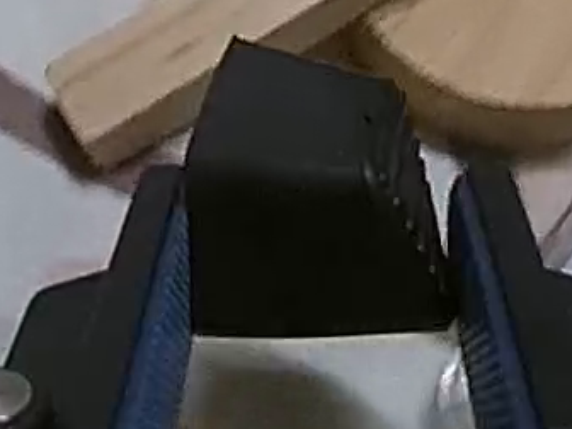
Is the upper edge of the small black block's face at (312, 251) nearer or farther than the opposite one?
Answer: Nearer.
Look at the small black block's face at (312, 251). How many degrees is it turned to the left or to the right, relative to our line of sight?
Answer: 4° left.
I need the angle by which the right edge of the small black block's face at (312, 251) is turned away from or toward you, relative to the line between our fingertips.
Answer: 4° toward.
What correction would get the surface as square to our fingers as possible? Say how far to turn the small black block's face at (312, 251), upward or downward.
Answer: Turn it 5° up.
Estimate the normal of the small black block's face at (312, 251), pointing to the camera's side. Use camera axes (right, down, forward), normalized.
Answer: x=-0.08, y=0.58, z=-0.81
